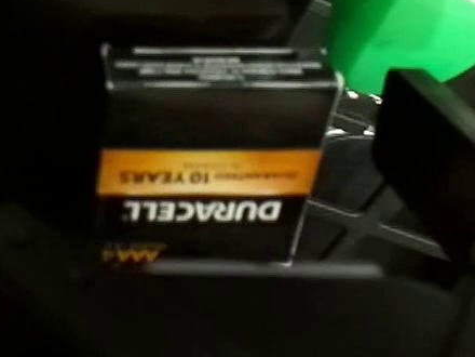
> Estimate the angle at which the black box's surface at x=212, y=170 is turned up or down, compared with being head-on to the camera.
Down by 40 deg
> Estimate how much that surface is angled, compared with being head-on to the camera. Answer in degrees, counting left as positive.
-16
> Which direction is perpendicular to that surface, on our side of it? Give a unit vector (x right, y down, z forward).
x=0.24, y=0.64, z=-0.73
